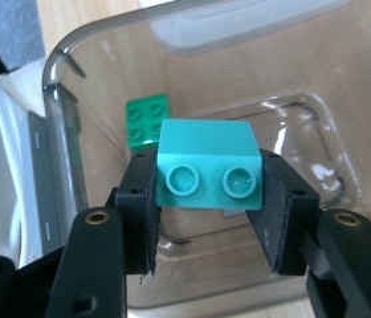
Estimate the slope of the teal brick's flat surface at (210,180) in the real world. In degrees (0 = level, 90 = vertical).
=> 23°
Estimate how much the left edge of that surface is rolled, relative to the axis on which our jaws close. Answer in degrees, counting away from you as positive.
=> 3
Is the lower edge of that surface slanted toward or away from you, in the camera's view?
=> away
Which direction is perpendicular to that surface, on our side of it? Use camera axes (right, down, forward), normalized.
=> (-0.02, 0.14, -0.99)
